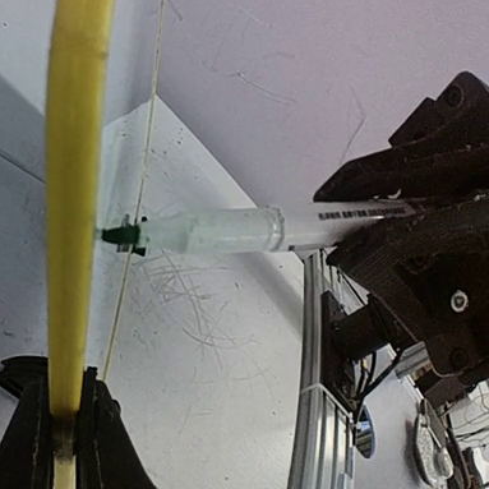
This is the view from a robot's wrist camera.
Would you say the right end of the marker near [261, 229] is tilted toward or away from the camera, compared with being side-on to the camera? Away from the camera
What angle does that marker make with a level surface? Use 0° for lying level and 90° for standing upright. 36°
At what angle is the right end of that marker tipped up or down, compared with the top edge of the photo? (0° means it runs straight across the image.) 5° up
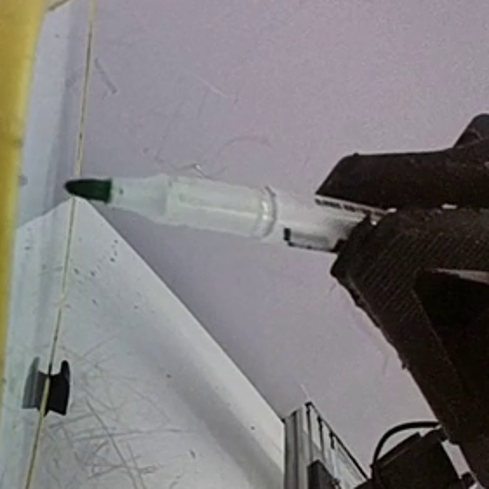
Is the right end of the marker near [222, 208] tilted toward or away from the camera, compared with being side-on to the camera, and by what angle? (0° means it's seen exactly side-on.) 24° away from the camera
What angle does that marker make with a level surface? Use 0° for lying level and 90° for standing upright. 32°
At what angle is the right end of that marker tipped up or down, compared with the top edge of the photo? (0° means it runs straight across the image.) 9° down
